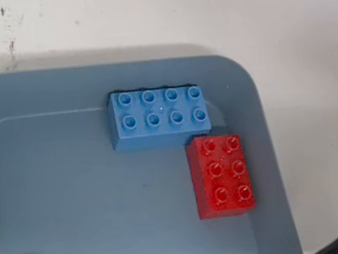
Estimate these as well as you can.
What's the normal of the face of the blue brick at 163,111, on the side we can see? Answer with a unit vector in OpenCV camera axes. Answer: x=0.25, y=-0.42, z=-0.87
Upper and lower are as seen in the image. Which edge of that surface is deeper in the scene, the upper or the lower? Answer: the upper edge
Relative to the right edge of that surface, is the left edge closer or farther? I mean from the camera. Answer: closer
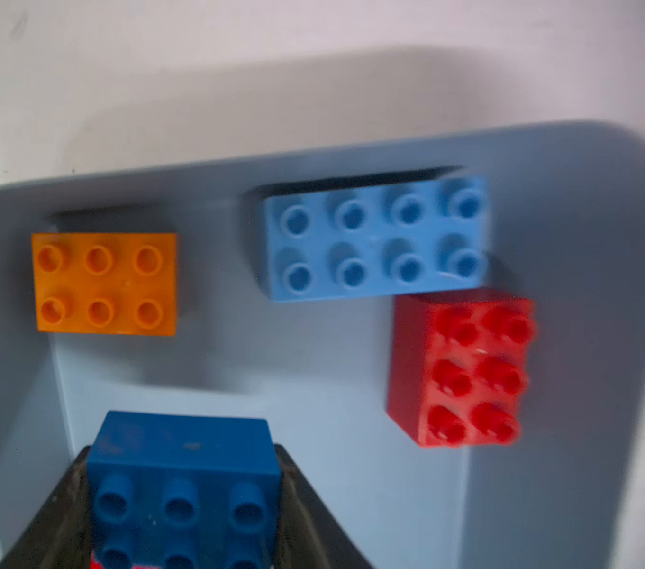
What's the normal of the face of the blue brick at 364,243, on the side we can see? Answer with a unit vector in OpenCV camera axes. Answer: x=0.32, y=0.18, z=-0.93
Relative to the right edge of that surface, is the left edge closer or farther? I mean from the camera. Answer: closer
